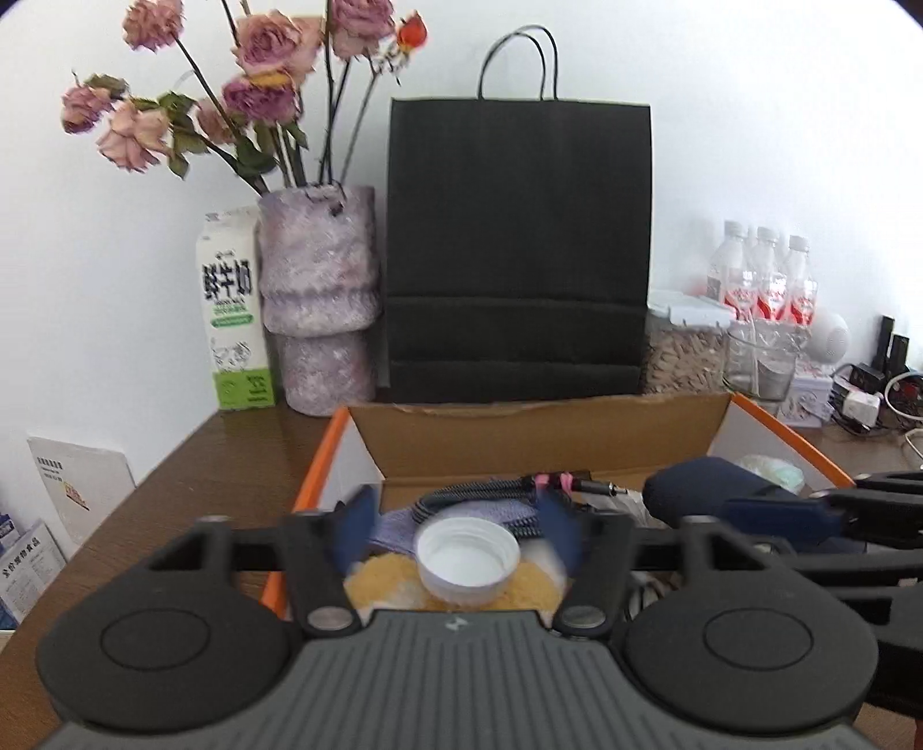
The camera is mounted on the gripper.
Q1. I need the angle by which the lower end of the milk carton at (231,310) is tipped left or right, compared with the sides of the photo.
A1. 8° right.

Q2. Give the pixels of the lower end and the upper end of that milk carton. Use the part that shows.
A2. (249,411) and (222,209)

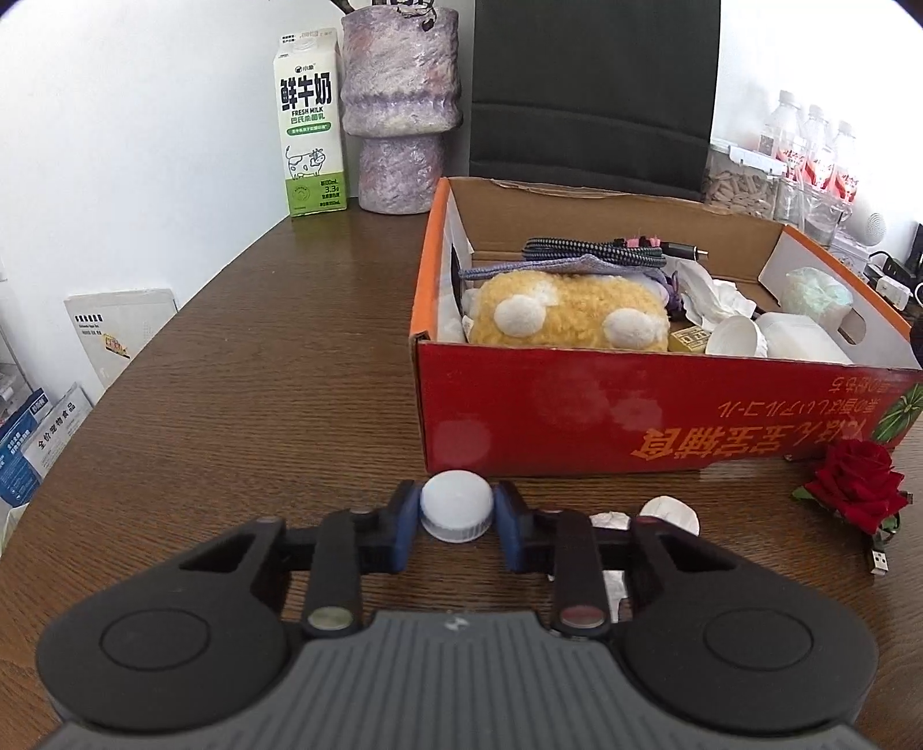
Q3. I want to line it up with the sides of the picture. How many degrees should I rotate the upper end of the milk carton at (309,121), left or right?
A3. Turn it 5° right.

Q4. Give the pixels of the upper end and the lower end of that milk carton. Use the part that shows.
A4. (303,30) and (319,214)

